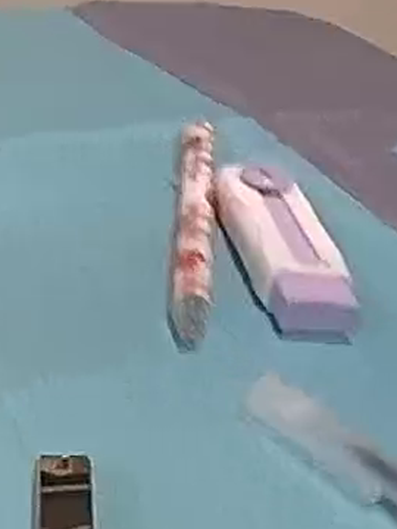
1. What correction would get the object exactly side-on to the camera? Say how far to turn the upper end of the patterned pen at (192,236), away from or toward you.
Turn it toward me by 61°
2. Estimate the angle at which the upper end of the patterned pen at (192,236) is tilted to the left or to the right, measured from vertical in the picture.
Right by 2°
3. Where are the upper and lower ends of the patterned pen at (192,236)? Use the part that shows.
(196,123) and (186,350)
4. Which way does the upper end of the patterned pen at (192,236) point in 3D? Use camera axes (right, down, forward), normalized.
x=0.02, y=-0.53, z=0.85
